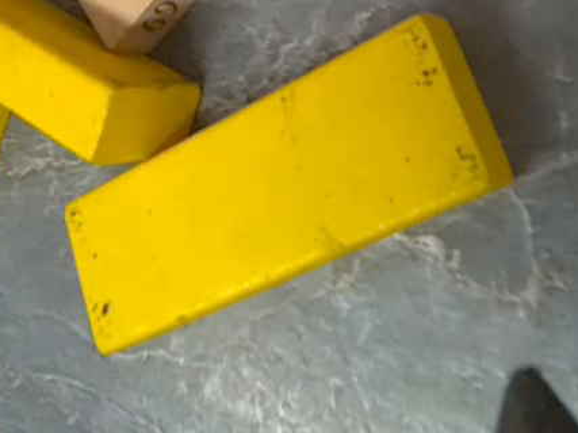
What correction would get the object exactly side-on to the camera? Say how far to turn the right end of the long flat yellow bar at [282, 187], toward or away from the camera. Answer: Turn it 31° away from the camera.
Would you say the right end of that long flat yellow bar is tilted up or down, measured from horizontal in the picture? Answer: Up.
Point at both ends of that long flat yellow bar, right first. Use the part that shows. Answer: [481, 86] and [78, 290]
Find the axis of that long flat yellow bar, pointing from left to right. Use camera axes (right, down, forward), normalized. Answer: (0.80, -0.35, -0.49)
